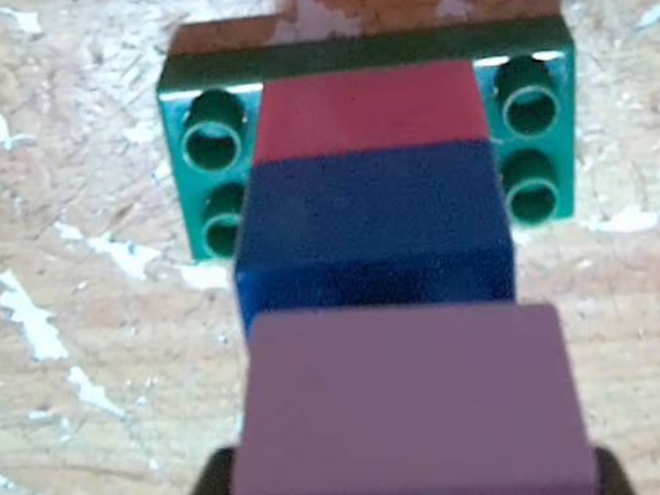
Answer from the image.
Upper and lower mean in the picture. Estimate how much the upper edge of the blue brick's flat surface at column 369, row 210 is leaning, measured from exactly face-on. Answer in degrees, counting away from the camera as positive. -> 51
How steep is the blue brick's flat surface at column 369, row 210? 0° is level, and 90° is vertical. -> 89°
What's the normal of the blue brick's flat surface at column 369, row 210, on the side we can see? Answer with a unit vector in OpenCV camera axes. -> (-0.10, -0.75, -0.66)
